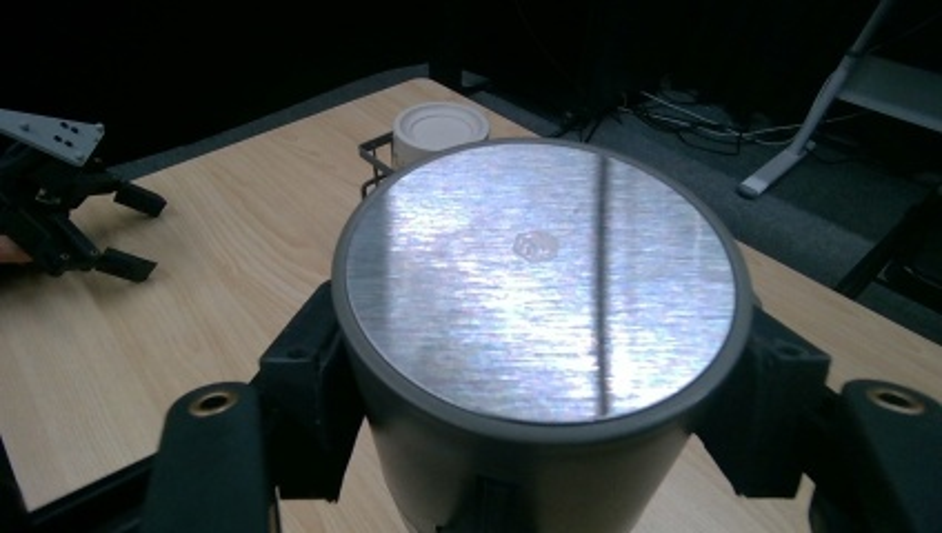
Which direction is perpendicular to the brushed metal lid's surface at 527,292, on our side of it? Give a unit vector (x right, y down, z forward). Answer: (0.02, -0.67, -0.74)
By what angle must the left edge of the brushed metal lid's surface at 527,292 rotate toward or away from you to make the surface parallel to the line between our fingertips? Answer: Turn it 1 degree away from me
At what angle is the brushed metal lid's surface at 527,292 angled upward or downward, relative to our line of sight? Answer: 39 degrees upward
